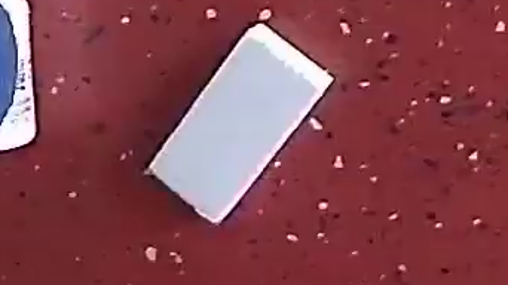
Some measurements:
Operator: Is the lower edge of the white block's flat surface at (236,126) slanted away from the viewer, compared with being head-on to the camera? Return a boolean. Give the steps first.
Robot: Normal (right, down, forward): (-0.31, 0.31, -0.90)
Result: True
